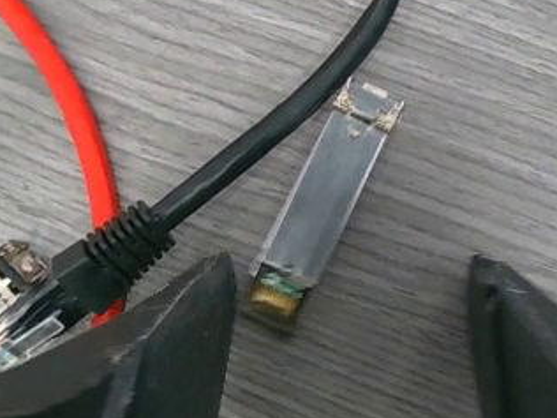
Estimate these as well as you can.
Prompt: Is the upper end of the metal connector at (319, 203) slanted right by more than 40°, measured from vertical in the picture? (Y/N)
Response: N

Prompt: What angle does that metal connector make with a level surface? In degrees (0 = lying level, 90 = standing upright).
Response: 4°

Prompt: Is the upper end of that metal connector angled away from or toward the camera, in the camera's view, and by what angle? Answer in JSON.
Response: {"direction": "away", "degrees": 12}

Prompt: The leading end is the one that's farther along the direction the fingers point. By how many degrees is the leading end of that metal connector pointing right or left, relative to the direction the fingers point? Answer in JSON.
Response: {"direction": "right", "degrees": 28}

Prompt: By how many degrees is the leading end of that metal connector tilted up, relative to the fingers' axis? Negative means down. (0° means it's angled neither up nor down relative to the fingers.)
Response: 25

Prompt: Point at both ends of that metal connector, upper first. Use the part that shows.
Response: (379, 88) and (259, 320)

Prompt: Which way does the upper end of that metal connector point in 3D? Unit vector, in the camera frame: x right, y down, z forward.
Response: [0.46, -0.87, 0.16]

